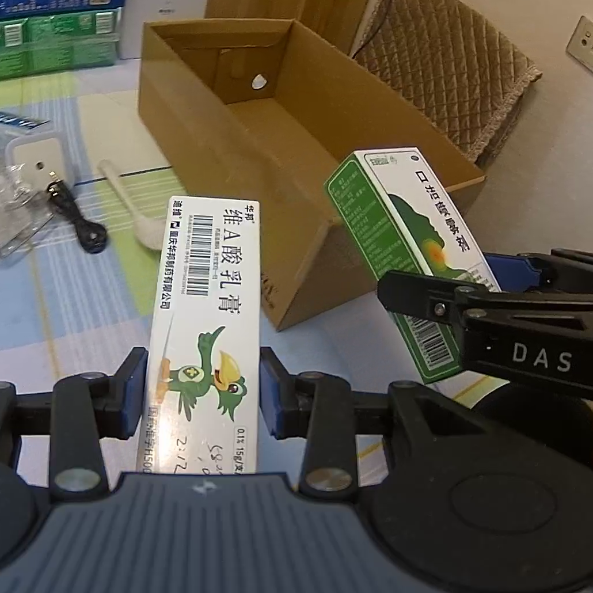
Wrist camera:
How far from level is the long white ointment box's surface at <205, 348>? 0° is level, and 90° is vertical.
10 degrees.
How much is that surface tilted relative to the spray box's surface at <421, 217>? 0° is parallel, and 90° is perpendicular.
13 degrees.
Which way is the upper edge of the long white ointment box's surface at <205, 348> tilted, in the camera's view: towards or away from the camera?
Away.
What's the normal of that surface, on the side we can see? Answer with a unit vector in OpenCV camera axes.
(0.21, -0.46, -0.86)
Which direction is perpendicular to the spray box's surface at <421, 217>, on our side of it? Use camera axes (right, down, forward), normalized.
(0.39, -0.34, -0.86)
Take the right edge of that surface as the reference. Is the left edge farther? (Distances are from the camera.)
No.
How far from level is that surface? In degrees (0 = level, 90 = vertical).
14 degrees.
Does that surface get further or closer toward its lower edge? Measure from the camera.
Closer.
